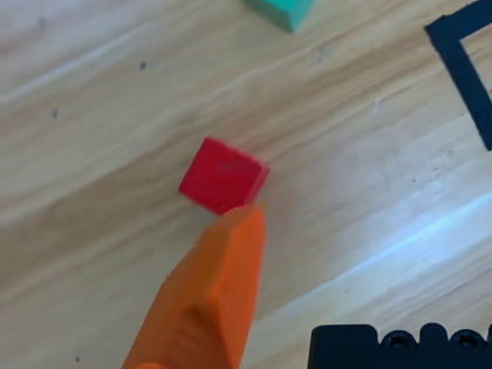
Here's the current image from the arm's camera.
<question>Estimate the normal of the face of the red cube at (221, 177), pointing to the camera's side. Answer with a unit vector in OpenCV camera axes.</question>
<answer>x=-0.17, y=-0.04, z=-0.98</answer>
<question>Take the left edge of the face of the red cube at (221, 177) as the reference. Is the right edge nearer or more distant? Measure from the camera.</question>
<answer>Nearer</answer>
